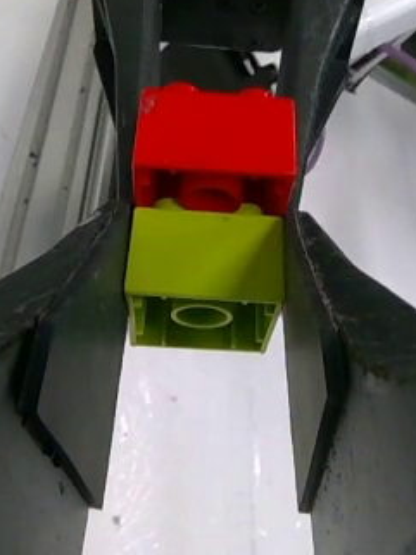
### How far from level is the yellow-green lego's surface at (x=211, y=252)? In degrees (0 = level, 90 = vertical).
38°.

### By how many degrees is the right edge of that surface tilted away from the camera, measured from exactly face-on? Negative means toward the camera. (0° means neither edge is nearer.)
3

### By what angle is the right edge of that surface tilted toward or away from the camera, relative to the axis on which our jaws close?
5° away from the camera.

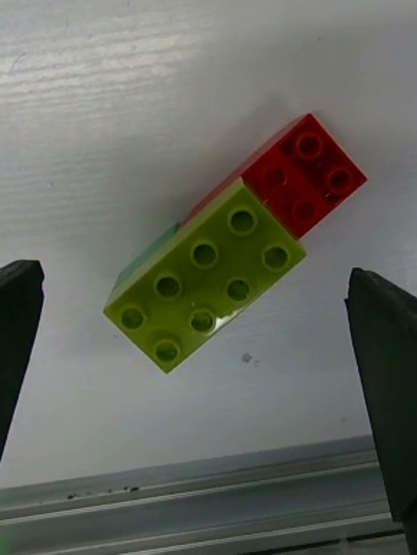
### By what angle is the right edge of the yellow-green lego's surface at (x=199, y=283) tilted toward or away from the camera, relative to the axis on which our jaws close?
3° away from the camera.

